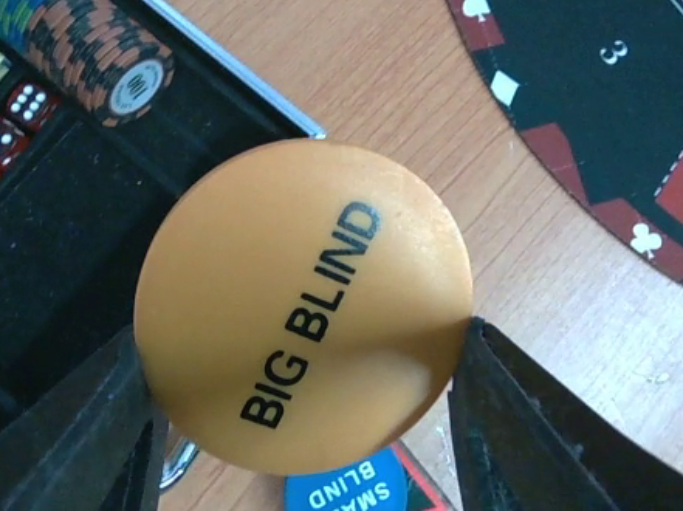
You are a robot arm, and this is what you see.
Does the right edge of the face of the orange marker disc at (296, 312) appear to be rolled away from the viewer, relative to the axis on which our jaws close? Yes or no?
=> Yes
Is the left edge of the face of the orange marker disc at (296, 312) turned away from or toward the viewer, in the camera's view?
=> Toward the viewer
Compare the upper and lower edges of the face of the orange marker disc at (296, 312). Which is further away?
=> The lower edge
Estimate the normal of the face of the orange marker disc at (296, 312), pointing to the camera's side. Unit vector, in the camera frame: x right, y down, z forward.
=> (0.22, 0.33, -0.92)
